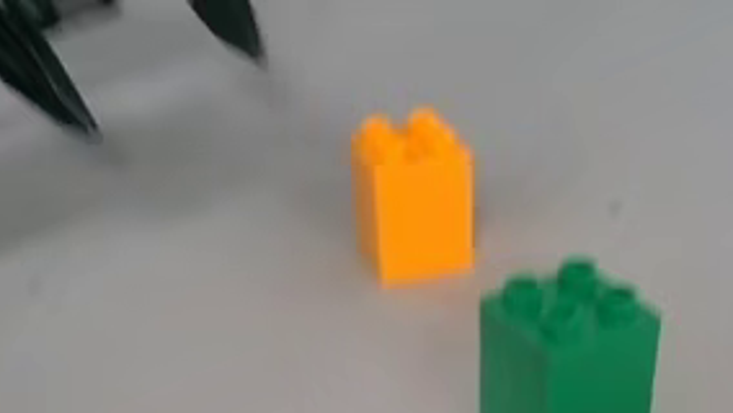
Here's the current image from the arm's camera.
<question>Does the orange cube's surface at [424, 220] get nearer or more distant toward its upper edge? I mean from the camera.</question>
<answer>Nearer.</answer>
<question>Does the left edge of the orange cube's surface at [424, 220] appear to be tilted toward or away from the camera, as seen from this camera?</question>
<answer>Toward.</answer>
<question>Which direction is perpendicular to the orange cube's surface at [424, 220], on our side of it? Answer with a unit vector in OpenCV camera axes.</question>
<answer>[0.33, 0.33, -0.89]</answer>
